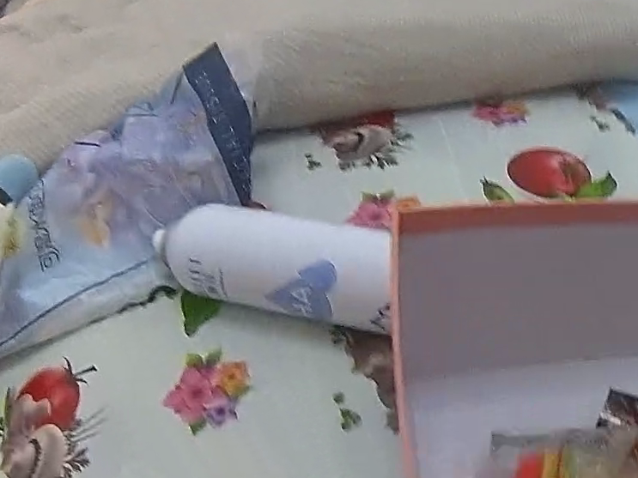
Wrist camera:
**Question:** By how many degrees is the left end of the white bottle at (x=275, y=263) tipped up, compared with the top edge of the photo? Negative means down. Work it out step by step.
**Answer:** Ends: left (x=152, y=242); right (x=401, y=287)
Result: 10

